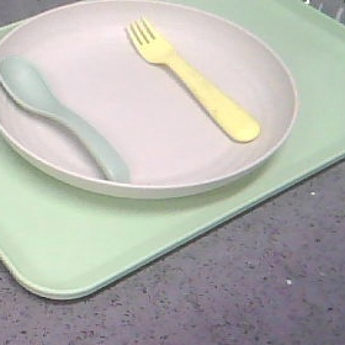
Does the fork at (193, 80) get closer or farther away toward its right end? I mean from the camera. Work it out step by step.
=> Ends: right (255, 137); left (131, 23)
Axis, left to right (right, down, forward): x=0.53, y=0.60, z=-0.59
Result: Closer
